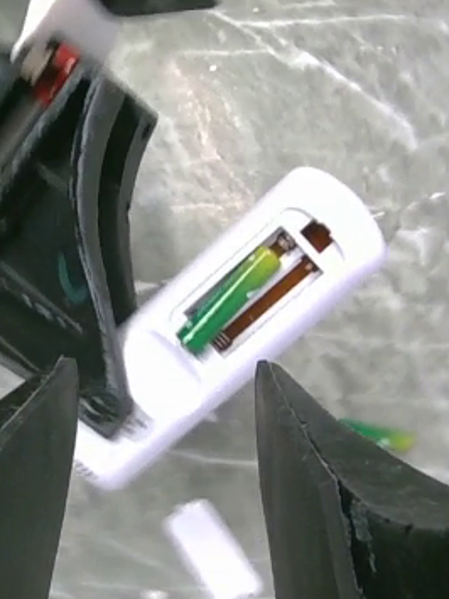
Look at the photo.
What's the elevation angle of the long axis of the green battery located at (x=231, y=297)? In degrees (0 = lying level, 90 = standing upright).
16°

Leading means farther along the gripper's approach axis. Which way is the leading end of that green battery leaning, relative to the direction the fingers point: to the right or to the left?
right

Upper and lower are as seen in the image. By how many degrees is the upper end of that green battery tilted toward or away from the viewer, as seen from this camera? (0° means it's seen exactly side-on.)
toward by 7°

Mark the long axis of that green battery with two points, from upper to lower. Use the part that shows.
(x=278, y=248) and (x=184, y=346)

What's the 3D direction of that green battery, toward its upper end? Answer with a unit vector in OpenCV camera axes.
(0.69, -0.71, -0.13)

